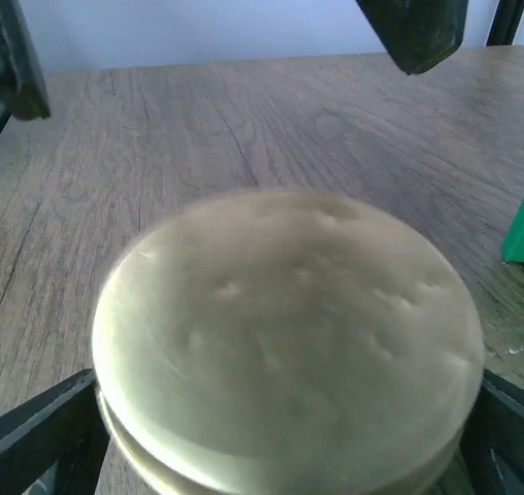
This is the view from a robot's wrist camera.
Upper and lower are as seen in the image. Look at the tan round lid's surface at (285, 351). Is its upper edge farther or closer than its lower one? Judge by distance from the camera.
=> Farther.
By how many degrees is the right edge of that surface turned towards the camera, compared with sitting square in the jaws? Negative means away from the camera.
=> -1
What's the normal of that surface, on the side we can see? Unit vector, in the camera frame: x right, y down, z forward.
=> x=-0.01, y=-0.74, z=-0.67
